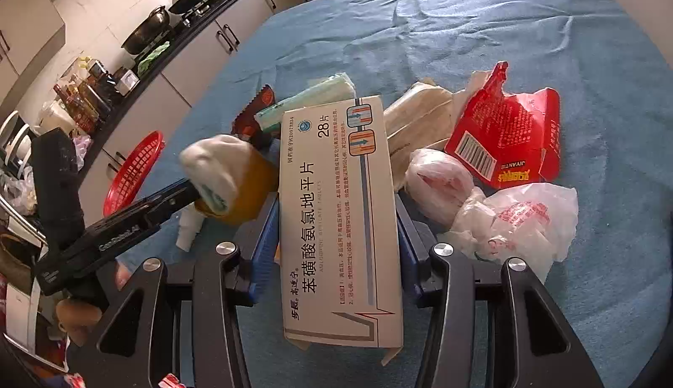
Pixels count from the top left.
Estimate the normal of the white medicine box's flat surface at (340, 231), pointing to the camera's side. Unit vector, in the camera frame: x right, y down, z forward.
[-0.26, -0.22, -0.94]
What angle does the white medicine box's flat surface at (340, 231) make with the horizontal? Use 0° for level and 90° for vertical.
18°
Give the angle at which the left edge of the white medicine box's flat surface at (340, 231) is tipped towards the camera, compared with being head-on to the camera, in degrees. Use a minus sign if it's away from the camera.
-14
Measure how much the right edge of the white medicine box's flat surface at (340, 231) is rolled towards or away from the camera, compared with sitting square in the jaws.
towards by 17°
